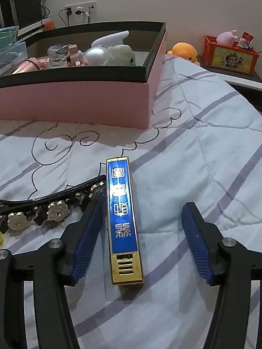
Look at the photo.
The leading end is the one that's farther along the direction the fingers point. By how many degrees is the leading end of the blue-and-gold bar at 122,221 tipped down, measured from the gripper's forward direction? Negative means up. -34
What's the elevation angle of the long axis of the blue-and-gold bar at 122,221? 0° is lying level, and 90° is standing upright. 1°
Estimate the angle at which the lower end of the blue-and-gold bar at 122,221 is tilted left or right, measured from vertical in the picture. right by 5°
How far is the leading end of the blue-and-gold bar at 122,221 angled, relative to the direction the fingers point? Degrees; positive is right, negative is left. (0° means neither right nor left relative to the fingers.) -8
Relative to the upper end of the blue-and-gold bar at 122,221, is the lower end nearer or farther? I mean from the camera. nearer
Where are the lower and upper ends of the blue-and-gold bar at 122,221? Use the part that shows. 128,285 and 118,157
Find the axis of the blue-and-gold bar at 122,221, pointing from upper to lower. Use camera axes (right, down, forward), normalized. x=0.09, y=0.80, z=-0.60
